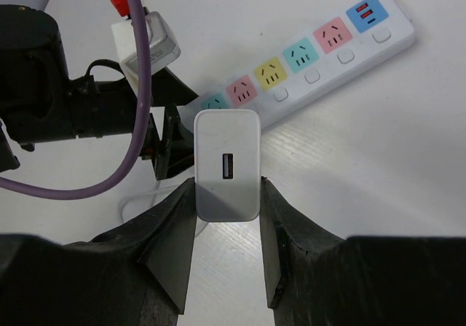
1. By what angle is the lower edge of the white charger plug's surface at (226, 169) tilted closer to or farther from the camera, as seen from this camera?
11 deg farther
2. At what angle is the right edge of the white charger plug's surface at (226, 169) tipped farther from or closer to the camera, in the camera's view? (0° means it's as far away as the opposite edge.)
0 deg
